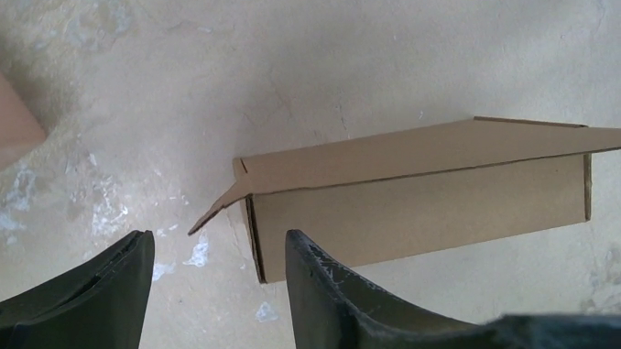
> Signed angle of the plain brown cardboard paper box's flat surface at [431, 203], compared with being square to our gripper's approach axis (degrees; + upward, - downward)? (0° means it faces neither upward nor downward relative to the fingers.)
37
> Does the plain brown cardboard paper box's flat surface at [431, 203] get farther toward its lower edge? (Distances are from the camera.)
yes
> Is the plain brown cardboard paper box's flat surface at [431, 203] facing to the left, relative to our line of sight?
no
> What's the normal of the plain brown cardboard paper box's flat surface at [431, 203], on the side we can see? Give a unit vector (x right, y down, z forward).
[0.23, 0.19, -0.95]
